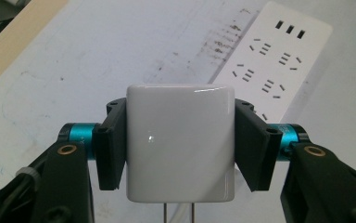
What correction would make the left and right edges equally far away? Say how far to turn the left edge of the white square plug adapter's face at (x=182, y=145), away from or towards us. Turn it 6° away from us
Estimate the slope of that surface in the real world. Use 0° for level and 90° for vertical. 15°
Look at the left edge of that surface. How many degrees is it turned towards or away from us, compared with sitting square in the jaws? 0°
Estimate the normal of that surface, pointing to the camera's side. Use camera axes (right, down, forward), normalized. x=0.08, y=-0.03, z=-1.00
